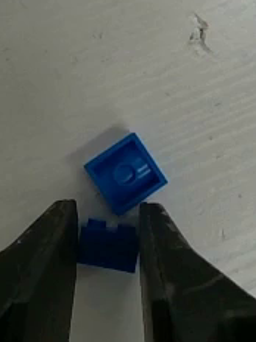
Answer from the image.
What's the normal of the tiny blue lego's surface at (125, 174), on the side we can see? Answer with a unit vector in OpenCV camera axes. (-0.03, -0.09, -1.00)
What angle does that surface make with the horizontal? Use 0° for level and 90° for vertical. 8 degrees.
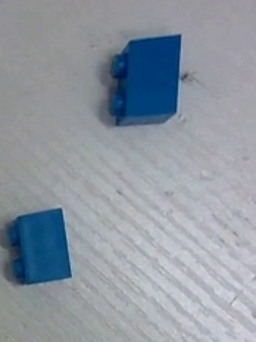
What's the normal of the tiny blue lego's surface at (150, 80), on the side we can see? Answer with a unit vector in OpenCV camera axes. (0.25, -0.14, -0.96)
